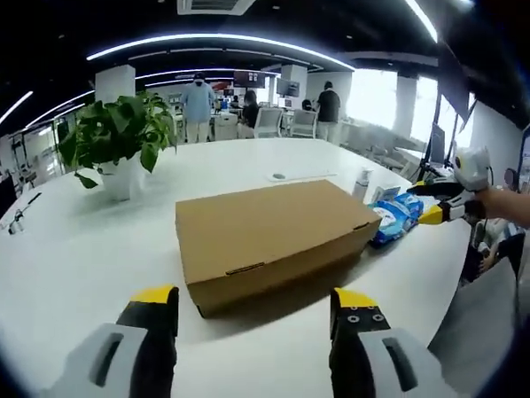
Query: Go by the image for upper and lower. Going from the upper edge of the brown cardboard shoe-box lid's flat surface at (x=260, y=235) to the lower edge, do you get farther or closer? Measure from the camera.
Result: Closer
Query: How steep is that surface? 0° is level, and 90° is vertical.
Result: 0 degrees
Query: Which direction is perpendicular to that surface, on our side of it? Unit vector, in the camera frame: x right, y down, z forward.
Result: [0.06, -0.86, -0.50]
